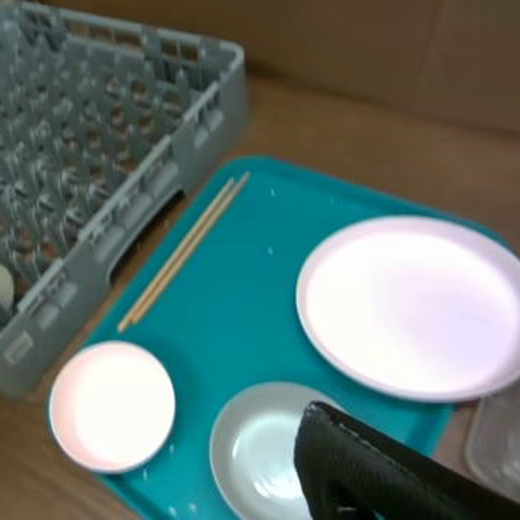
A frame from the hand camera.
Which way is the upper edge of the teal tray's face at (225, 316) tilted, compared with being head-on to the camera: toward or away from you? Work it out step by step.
Normal (right, down, forward): x=0.01, y=-0.52, z=-0.85
Result: away
